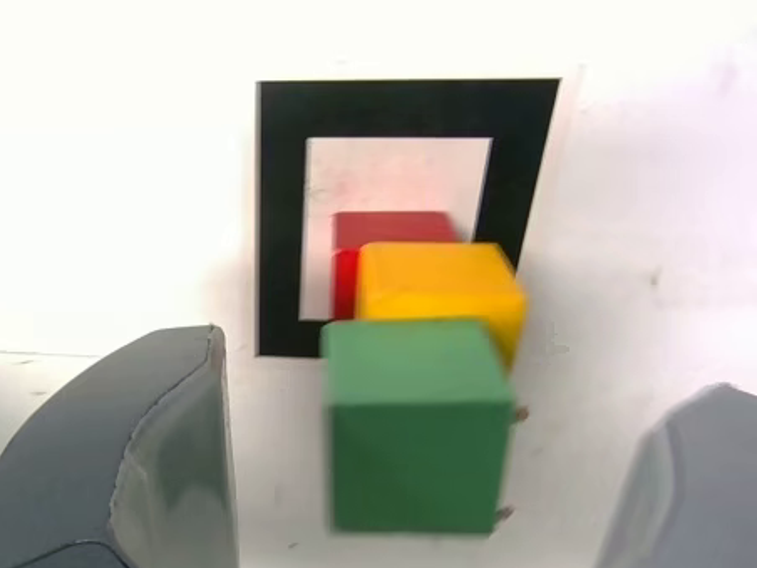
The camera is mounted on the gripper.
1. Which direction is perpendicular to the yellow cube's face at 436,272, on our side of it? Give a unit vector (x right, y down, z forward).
x=0.07, y=-0.91, z=-0.40
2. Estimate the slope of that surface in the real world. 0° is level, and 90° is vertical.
89 degrees
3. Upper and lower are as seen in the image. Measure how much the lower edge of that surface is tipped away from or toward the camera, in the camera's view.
68 degrees toward
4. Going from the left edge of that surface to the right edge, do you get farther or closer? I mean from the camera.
Farther
